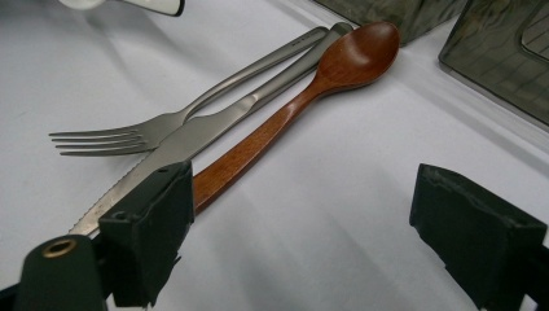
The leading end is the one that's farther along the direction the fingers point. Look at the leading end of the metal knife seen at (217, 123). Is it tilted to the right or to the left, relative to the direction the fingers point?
right
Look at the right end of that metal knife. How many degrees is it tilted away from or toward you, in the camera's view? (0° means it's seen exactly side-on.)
22° away
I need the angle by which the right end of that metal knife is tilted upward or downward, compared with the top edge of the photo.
33° up
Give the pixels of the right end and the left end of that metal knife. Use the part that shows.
(355, 32) and (62, 225)
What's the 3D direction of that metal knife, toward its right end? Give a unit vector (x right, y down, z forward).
[0.73, -0.57, 0.36]
